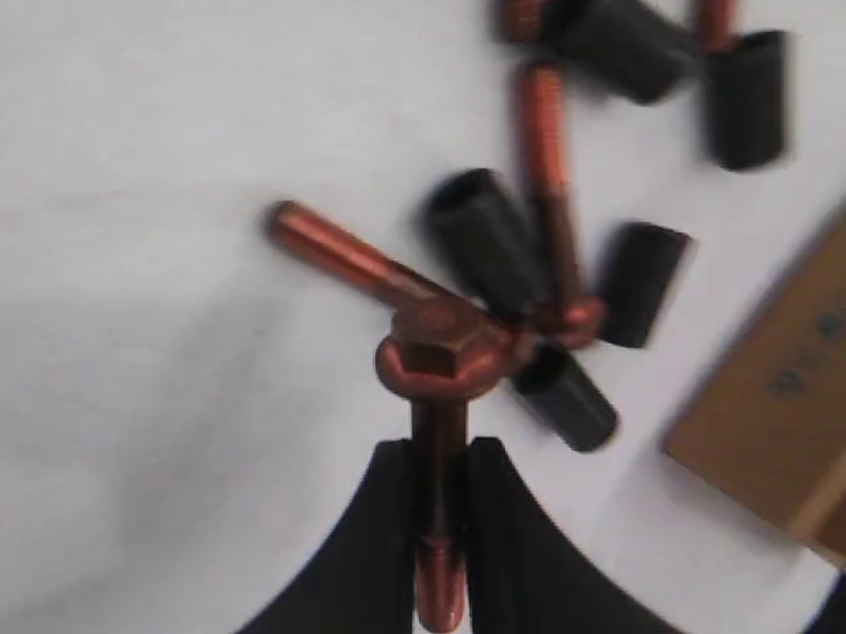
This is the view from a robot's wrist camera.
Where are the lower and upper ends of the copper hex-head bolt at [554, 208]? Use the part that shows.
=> [577, 348] and [531, 63]
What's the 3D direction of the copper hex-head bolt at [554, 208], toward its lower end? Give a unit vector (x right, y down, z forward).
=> x=0.24, y=0.86, z=0.46
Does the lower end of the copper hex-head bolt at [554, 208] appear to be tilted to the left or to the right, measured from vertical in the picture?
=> To the right
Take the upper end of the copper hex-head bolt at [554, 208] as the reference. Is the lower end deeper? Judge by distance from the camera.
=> Yes
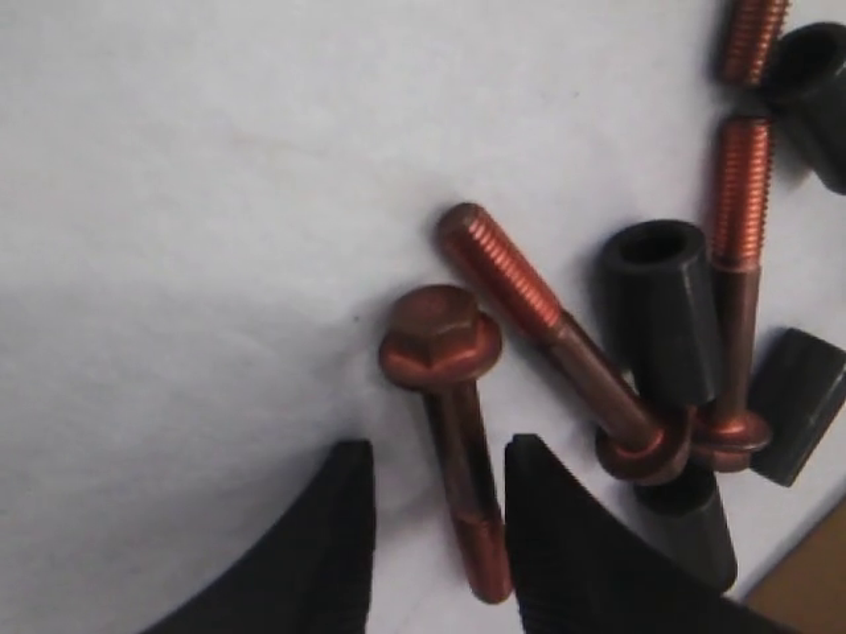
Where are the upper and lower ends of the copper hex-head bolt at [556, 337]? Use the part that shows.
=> [452, 208] and [671, 480]
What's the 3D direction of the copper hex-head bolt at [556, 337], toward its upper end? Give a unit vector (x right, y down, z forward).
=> x=-0.59, y=-0.62, z=-0.51
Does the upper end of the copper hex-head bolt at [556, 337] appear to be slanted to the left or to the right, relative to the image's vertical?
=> To the left
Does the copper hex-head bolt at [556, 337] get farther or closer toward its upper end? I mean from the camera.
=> Closer
